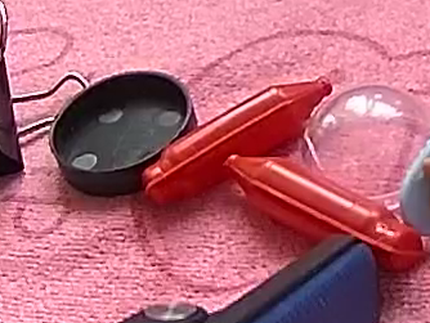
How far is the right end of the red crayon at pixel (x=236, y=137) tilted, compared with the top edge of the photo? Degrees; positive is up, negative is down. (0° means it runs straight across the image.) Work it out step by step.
Ends: right (x=330, y=85); left (x=143, y=190)
Result: 29
